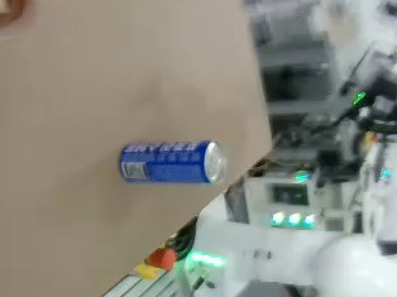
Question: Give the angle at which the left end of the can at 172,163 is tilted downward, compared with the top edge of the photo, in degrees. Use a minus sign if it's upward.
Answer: -1

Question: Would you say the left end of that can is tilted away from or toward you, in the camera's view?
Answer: away

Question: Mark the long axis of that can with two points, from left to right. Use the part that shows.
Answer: 119,163 and 225,164

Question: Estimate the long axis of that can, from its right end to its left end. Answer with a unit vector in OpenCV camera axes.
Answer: [-0.89, 0.01, 0.46]

